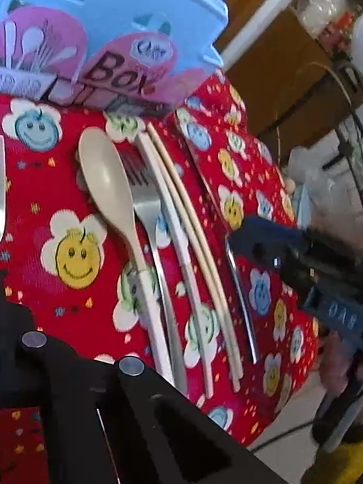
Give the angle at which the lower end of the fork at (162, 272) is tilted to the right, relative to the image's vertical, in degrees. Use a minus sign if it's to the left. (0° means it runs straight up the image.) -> 11
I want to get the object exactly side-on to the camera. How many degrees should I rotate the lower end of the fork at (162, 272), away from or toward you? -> turn it 2 deg away from me
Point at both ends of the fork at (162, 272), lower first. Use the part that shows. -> (178, 396) and (128, 151)
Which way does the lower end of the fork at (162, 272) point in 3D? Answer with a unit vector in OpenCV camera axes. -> x=0.28, y=0.95, z=-0.11
